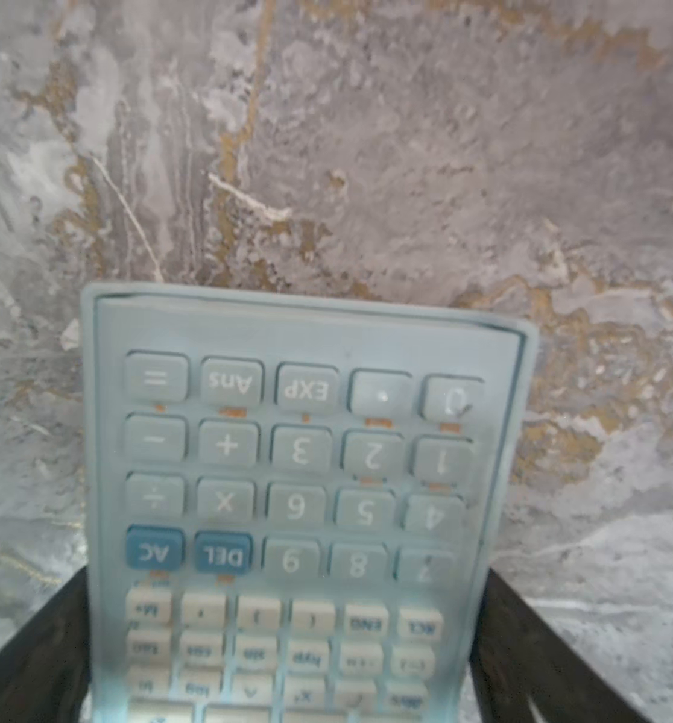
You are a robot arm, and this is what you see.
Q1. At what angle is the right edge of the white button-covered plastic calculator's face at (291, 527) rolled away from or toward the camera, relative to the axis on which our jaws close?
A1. 0°

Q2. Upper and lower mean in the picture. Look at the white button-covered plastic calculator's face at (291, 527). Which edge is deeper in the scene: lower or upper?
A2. lower

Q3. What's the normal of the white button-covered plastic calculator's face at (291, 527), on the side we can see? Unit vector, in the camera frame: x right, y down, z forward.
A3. [0.15, 0.22, -0.96]

